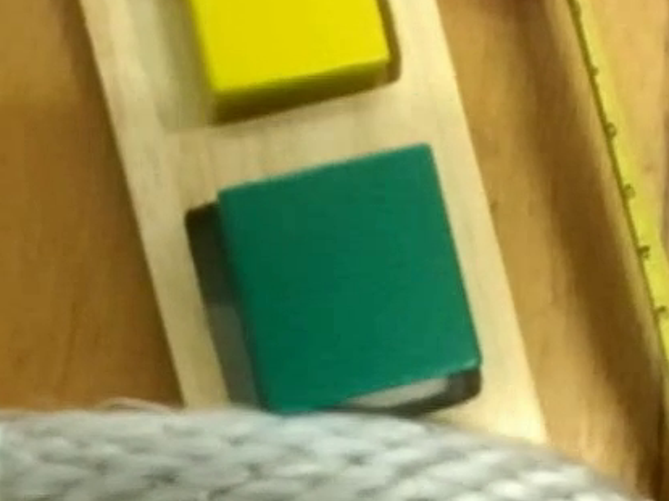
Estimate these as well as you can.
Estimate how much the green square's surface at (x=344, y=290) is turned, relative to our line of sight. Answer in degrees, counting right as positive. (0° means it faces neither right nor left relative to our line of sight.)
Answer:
7
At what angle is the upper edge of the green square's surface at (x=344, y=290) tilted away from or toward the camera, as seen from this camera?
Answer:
away by 5°
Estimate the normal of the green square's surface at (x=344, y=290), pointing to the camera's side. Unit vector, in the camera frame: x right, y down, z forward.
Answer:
(0.11, -0.12, -0.99)
